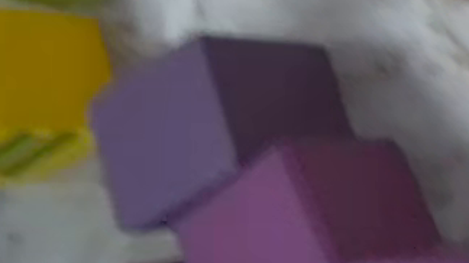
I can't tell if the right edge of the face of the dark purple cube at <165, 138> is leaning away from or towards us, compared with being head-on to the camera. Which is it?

Towards us.

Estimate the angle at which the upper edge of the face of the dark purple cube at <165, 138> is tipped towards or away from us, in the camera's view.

4° away from us.

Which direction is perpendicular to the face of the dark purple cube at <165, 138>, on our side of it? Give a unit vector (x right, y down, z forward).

(-0.73, -0.04, -0.68)

